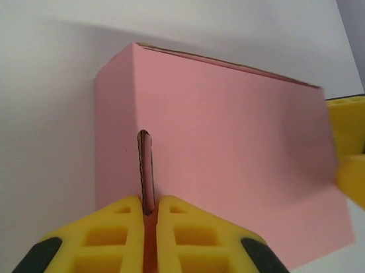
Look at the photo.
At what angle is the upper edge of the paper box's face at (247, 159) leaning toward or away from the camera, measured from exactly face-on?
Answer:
8° away
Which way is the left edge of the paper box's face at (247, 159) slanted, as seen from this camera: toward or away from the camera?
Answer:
Toward
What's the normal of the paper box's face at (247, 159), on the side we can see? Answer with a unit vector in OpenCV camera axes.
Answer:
(0.62, -0.14, -0.77)
